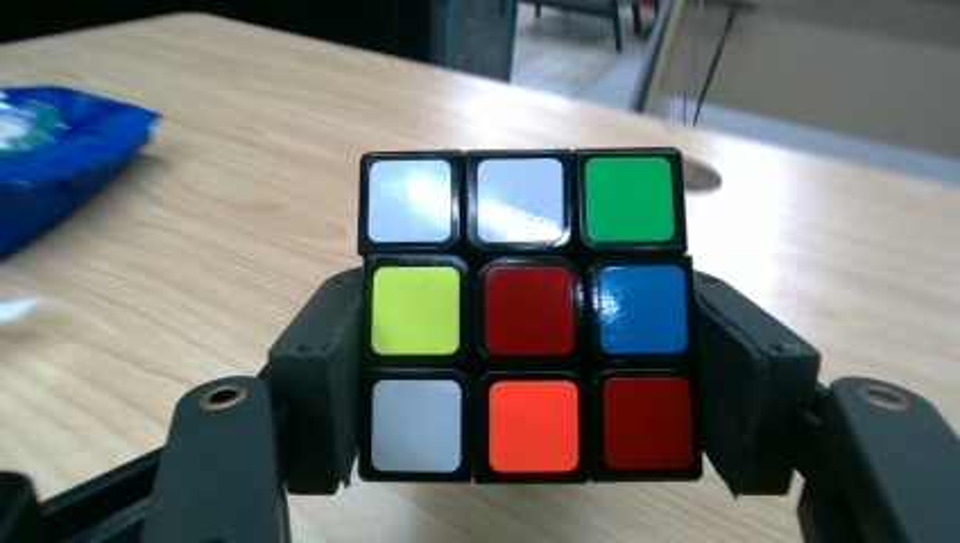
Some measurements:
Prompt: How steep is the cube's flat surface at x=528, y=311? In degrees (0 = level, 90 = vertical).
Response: 49°

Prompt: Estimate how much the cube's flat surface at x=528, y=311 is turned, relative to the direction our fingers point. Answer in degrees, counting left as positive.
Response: 3

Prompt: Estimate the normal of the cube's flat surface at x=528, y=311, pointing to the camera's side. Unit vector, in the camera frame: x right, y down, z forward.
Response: [-0.04, -0.04, -1.00]

